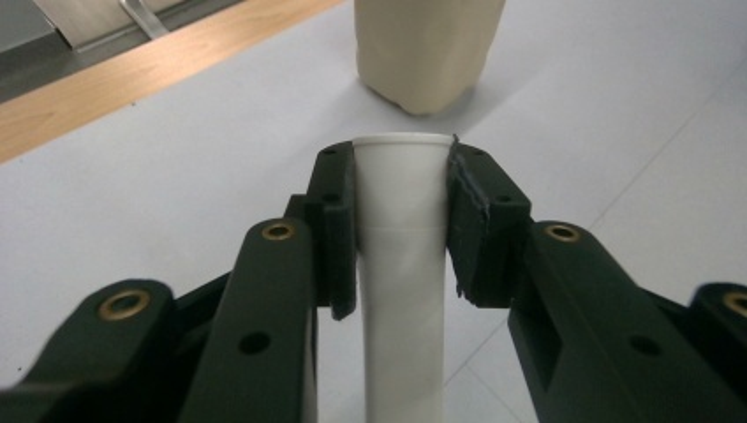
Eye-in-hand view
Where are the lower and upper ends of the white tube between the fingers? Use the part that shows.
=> (409, 422) and (396, 133)
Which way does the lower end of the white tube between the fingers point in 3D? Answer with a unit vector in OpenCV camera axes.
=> [0.05, 0.99, 0.13]
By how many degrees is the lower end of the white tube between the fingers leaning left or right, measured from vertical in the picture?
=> 3° right
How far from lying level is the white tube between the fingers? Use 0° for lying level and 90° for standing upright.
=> 39°
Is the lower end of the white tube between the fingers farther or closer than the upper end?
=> farther
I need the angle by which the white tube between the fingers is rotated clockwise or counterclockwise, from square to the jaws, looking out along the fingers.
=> 3° counterclockwise
